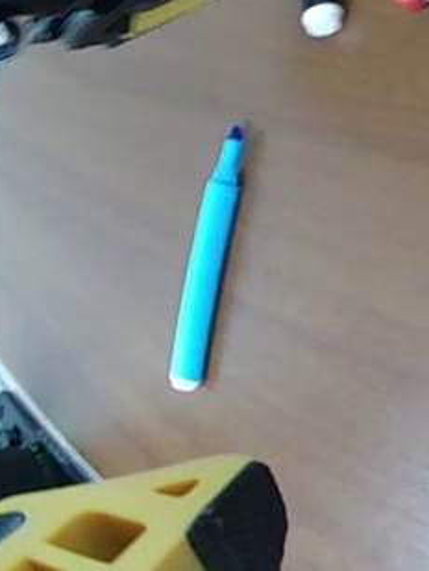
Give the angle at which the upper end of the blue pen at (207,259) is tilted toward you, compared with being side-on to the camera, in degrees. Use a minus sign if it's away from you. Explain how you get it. Ends: upper (239,126); lower (185,392)
Axis, lower to upper (right, down, forward): x=0.23, y=-0.95, z=-0.19
Result: 10
